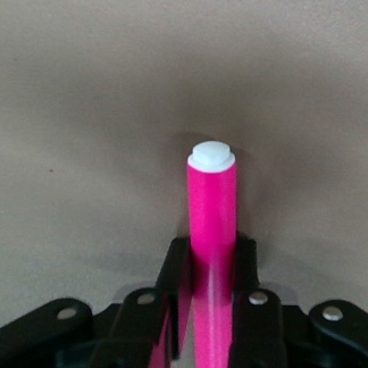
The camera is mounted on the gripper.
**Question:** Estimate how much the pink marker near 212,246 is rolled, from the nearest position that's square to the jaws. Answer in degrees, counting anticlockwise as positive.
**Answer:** -2

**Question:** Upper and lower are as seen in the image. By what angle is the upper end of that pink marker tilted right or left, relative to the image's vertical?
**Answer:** 0°.

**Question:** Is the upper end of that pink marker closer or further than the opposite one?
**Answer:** Closer.

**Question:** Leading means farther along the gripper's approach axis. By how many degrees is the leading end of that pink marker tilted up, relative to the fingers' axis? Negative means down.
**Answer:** -75

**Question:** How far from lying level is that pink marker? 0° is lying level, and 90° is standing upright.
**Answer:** 4°.

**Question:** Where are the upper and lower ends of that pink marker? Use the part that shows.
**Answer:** 211,141 and 213,367

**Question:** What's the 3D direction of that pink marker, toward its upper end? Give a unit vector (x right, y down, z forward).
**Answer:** (-0.04, -0.86, -0.50)

